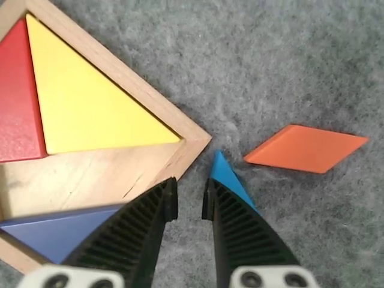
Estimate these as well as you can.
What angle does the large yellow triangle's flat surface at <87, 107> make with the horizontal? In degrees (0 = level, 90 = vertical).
1 degree

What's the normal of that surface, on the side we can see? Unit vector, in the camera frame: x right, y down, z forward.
[0.10, 0.11, -0.99]

